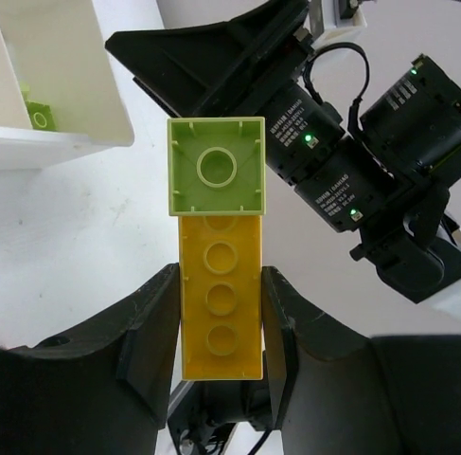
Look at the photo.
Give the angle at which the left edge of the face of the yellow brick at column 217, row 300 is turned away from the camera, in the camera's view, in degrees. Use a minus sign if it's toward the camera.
5

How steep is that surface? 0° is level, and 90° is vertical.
71 deg

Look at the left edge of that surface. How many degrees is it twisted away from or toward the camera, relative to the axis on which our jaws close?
1 deg away

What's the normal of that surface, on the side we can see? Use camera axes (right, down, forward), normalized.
[-0.04, -0.05, -1.00]

